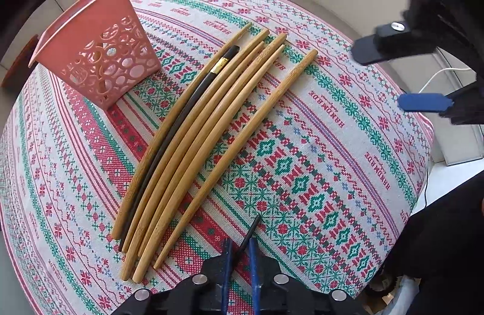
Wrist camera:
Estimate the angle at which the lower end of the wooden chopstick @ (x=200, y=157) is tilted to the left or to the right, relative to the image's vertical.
Left by 32 degrees
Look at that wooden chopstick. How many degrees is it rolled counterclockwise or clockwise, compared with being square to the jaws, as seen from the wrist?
CW by 31 degrees
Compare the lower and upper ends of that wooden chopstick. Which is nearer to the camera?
Lower
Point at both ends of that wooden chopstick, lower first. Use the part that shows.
(x=136, y=282) and (x=284, y=45)
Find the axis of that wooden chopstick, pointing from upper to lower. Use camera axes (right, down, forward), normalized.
[-0.51, 0.83, -0.23]
